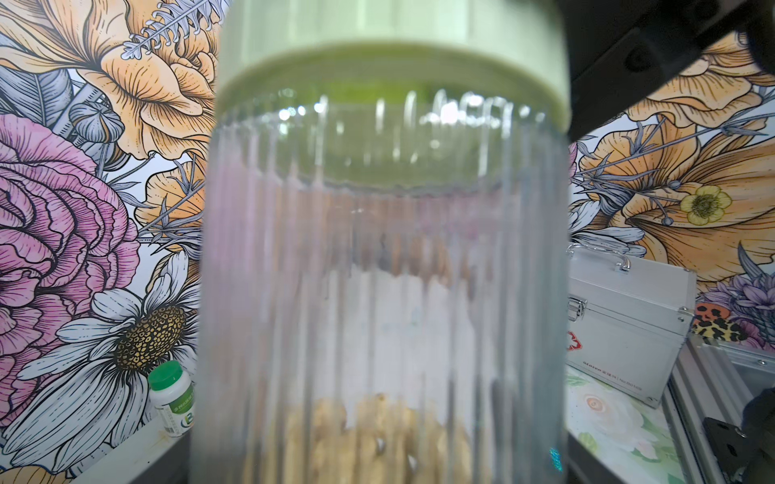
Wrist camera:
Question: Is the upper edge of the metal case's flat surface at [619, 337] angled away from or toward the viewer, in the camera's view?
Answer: Toward the viewer.

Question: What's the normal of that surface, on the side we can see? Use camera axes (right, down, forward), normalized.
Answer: (-0.66, 0.29, -0.69)

